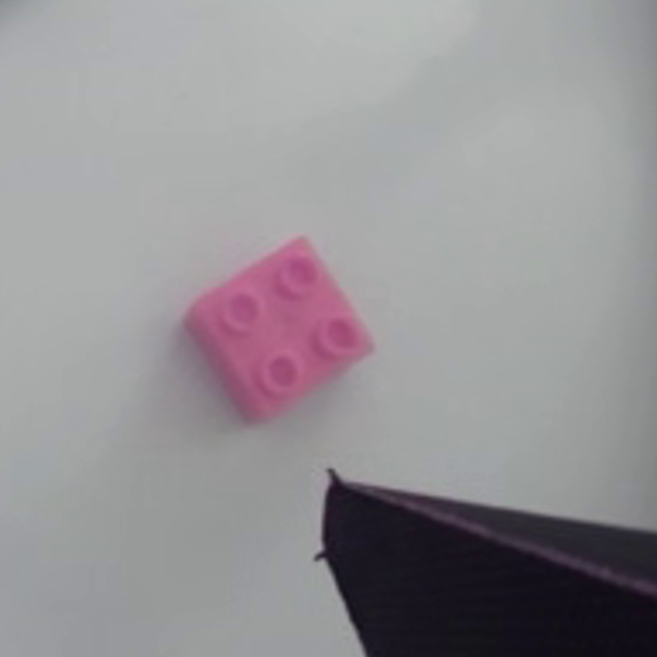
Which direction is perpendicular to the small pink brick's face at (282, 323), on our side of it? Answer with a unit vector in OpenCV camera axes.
[0.27, -0.18, -0.95]
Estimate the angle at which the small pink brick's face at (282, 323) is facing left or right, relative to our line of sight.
12 degrees right.
